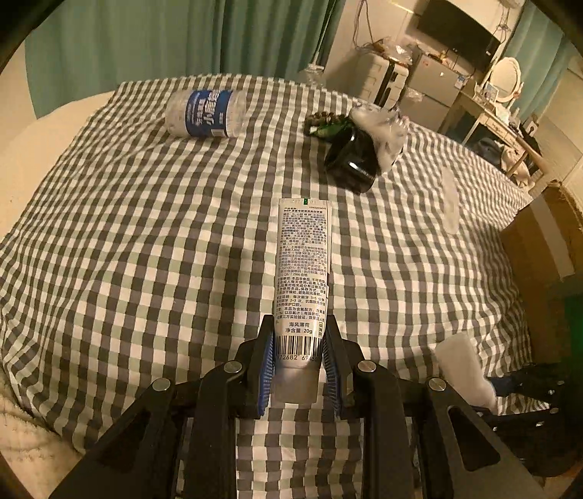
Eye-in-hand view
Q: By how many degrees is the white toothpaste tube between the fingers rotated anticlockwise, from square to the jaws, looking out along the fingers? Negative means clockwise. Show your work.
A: Ends: upper [304, 198]; lower [295, 405]
Axis, lower to upper (right, down, forward): (0.06, -0.93, 0.37)
Fingers: (0.01, -0.21, 0.98)
Result: -3
